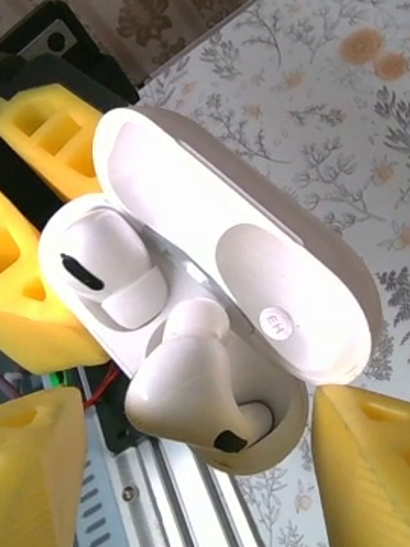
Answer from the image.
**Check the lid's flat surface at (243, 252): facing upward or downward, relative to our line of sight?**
down

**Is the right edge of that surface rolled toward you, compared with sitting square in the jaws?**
yes

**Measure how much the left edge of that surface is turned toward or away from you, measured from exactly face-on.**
away by 36°

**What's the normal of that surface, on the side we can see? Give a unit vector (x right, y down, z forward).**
[-0.60, 0.40, -0.69]

